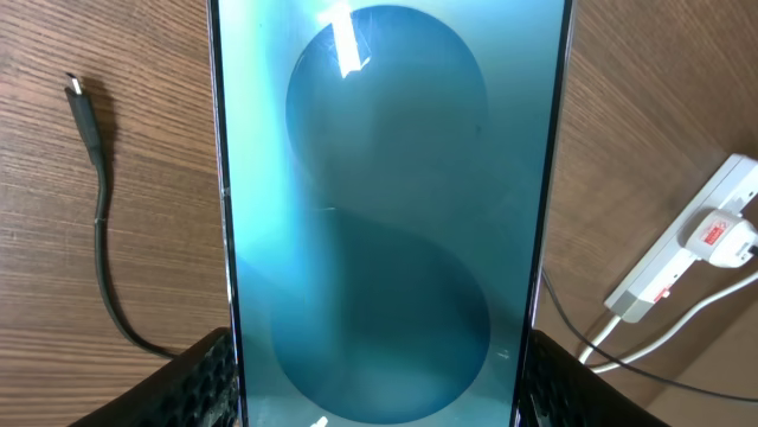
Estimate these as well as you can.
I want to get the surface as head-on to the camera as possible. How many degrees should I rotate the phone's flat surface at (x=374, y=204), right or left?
Turn it left by 3 degrees
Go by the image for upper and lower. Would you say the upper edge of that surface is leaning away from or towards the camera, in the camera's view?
Towards
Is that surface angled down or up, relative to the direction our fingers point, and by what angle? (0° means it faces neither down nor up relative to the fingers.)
Up by 12 degrees
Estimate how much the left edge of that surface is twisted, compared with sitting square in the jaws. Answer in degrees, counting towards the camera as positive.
3
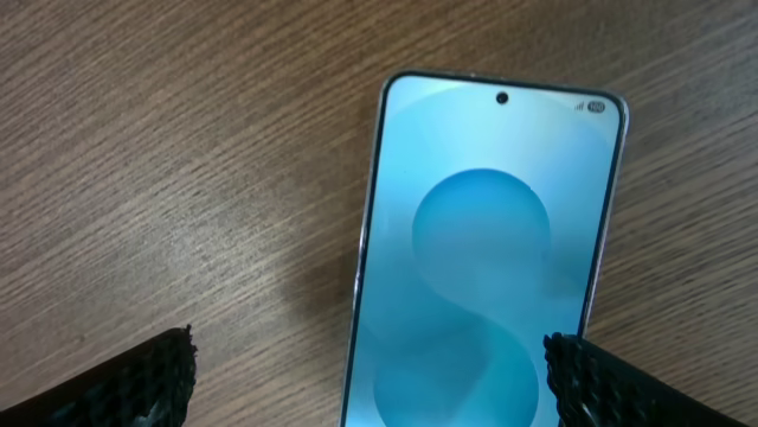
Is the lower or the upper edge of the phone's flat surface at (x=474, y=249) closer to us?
Upper
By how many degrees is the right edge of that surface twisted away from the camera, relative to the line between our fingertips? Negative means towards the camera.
-6
